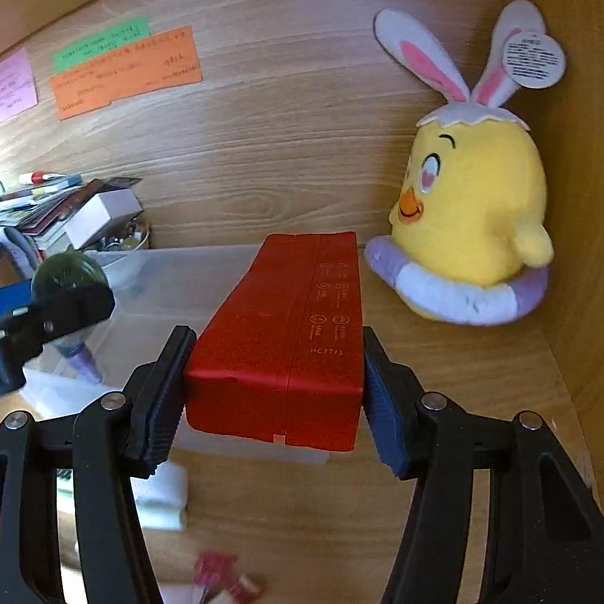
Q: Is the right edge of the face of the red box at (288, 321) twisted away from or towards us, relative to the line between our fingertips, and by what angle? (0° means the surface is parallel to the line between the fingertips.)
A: 2 degrees towards us.
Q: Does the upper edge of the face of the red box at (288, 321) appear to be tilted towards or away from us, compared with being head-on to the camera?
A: Away from us.
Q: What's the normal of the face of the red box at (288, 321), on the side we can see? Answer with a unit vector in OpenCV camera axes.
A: x=0.00, y=-0.87, z=-0.50
